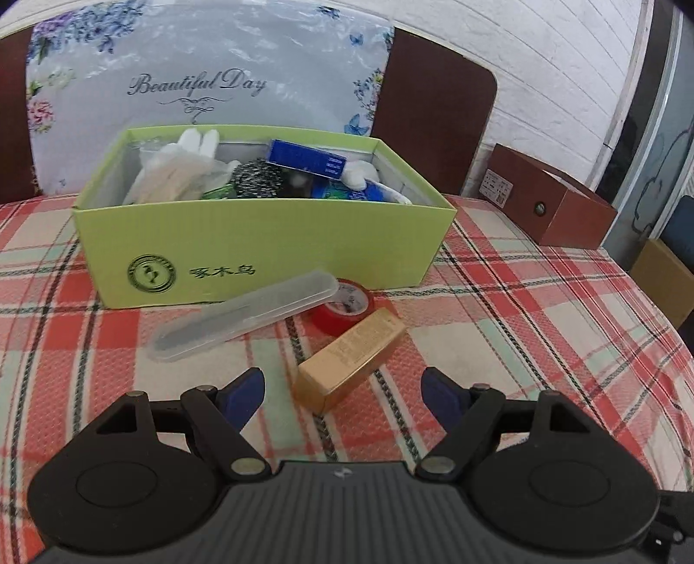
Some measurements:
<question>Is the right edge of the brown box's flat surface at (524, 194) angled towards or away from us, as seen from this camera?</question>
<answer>towards us</answer>
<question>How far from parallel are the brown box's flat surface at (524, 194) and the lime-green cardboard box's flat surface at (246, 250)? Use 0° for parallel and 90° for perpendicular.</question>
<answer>90°</answer>
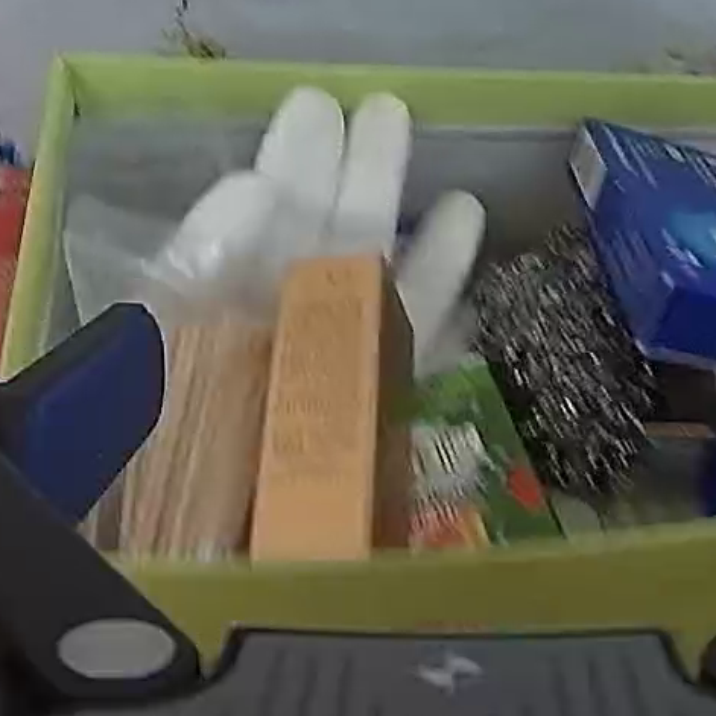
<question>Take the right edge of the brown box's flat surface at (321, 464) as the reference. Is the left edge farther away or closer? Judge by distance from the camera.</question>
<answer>farther away</answer>
